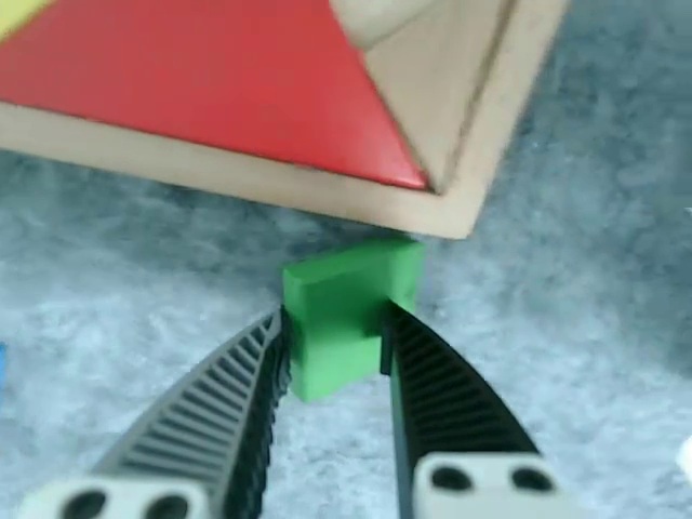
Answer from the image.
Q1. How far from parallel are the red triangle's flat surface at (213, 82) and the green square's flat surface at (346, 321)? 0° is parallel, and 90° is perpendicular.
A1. 25 degrees

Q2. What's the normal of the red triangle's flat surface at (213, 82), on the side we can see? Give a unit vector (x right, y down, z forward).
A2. [0.15, 0.42, -0.90]

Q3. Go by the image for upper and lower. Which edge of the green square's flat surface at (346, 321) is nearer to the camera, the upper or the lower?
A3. the upper edge

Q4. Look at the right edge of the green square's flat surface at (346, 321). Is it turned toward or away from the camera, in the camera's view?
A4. away from the camera

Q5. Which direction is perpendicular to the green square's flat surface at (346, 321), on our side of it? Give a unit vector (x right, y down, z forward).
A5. [0.55, 0.42, -0.72]

